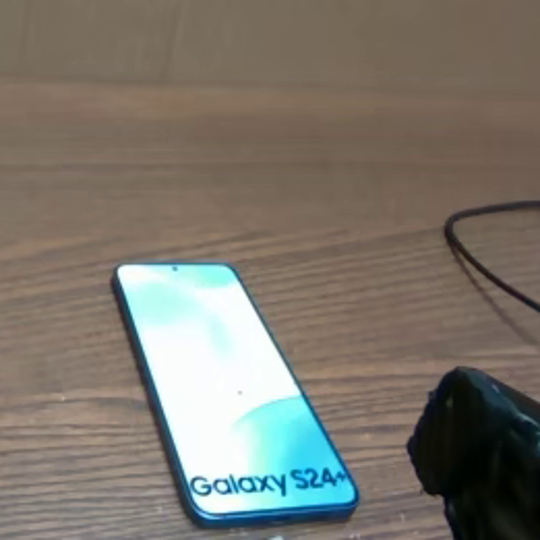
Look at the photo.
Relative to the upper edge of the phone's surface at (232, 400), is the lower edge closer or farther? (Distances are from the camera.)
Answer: Closer.
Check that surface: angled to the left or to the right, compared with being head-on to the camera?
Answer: To the right.
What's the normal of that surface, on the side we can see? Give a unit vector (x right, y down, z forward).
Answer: (0.29, -0.78, -0.56)
